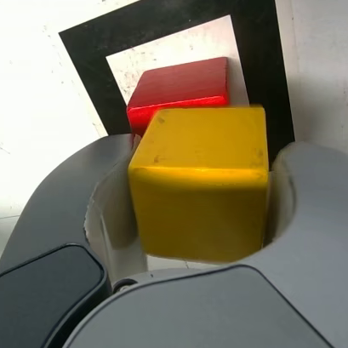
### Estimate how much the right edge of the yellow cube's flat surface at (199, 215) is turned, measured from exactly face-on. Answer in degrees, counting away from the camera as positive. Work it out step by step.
Normal (right, down, forward): x=-0.16, y=0.53, z=-0.83
Result: -8

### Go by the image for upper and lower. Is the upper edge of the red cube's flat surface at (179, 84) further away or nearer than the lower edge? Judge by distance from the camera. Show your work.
Normal (right, down, forward): x=-0.18, y=-0.78, z=-0.60
Result: further away

